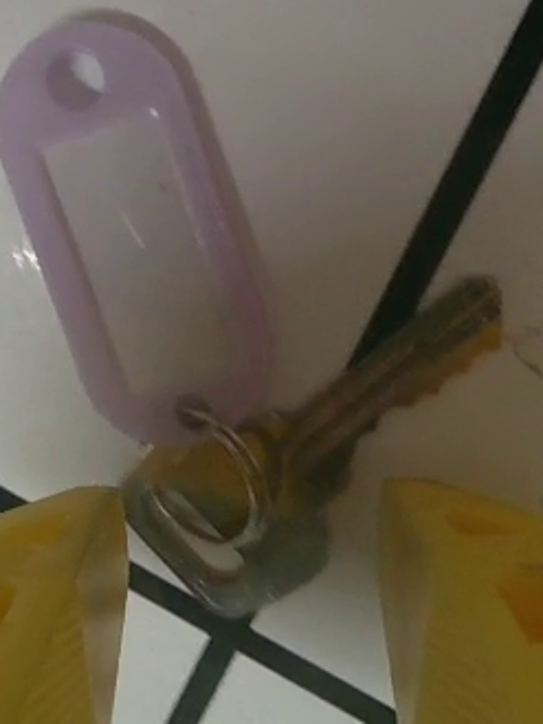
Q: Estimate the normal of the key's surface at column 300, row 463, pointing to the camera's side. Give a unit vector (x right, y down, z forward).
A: (-0.18, 0.39, -0.90)
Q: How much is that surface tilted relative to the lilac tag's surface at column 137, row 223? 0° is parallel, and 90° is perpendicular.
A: 3 degrees.
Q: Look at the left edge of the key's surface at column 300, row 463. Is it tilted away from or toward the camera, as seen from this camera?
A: Away.
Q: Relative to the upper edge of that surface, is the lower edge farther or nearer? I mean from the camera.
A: Farther.
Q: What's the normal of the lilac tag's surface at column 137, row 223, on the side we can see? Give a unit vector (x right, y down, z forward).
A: (-0.22, 0.36, -0.90)
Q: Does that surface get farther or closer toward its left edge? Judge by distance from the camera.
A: Farther.
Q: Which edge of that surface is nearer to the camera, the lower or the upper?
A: Upper.
